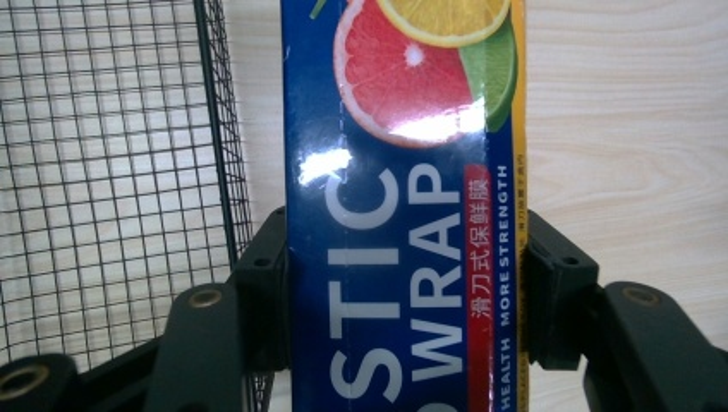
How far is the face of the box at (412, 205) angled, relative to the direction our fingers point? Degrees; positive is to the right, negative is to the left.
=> -2
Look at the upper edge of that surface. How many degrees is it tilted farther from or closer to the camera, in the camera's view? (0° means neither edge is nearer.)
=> 0 deg
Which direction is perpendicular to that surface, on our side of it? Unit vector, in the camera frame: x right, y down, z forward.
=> [-0.04, 0.00, -1.00]
